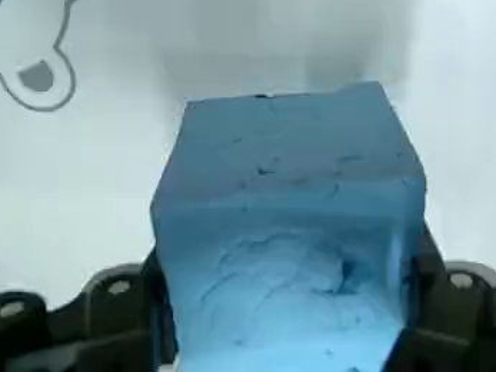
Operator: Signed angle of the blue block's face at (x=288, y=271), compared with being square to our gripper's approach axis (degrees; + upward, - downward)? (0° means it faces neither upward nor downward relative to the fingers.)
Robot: -1
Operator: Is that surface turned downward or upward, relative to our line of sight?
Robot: down
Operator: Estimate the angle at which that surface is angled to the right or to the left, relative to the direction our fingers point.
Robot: 7° right
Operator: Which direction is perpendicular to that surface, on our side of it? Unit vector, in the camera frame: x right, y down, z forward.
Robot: x=-0.03, y=0.39, z=-0.92
